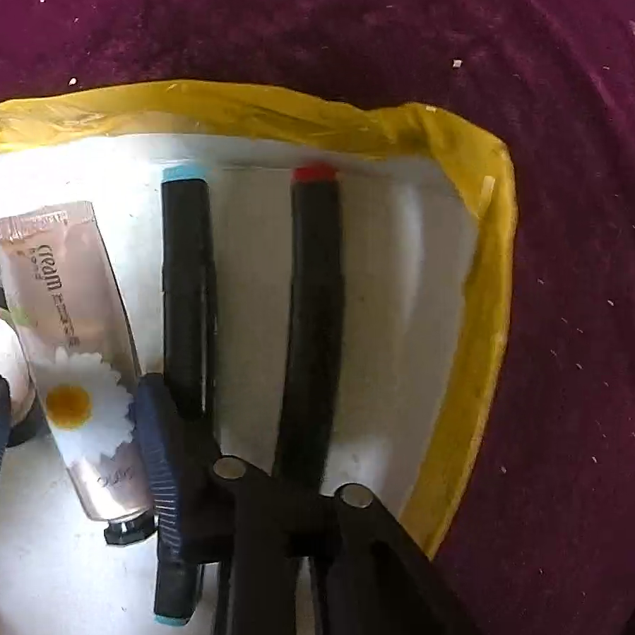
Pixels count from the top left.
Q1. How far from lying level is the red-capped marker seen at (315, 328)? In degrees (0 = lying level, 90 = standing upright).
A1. 2°

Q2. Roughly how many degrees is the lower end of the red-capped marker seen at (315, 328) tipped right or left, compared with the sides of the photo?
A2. 3° left

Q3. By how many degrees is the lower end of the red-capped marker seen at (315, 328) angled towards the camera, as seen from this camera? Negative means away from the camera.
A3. -4

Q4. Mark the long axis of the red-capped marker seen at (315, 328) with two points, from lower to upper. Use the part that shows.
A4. (295, 488) and (312, 165)

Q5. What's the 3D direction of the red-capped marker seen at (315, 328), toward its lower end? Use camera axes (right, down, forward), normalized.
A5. x=-0.03, y=1.00, z=0.04

